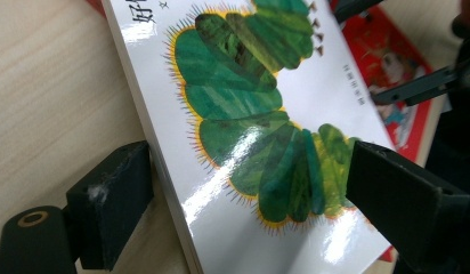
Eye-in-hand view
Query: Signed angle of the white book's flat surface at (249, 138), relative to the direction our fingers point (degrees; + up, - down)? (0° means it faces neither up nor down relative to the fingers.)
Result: 30
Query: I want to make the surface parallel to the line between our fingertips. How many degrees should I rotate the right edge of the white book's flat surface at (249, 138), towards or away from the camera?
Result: turn it 23 degrees towards the camera
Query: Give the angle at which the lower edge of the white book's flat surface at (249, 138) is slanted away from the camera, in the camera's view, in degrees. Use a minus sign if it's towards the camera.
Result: -13
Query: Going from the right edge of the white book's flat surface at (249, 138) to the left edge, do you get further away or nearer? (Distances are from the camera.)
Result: nearer
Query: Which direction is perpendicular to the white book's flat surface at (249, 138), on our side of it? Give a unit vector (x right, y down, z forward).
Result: [0.41, -0.21, -0.89]
